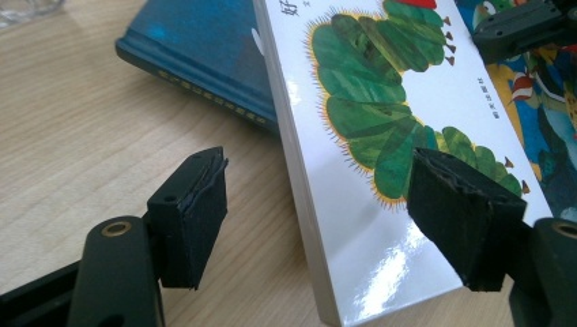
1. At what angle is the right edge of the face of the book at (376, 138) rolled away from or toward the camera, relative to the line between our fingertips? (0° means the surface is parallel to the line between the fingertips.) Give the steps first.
Normal (right, down, forward): (0.33, -0.33, -0.88)
Line between the fingertips: (1.00, 0.00, 0.00)
Result: away from the camera by 19 degrees
